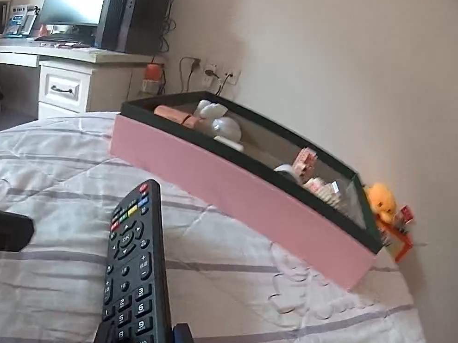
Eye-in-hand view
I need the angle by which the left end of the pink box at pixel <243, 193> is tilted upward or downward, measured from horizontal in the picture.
31 degrees upward

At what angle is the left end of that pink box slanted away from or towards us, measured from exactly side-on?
4 degrees away from us

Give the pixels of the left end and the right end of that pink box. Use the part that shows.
<111, 127> and <364, 277>

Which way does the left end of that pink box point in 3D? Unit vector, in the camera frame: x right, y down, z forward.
(-0.87, -0.47, 0.14)

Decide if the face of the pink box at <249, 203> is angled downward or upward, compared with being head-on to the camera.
downward

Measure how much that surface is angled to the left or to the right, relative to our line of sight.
13 degrees to the left

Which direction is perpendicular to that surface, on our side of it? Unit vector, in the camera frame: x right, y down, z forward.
(-0.27, 0.22, -0.94)

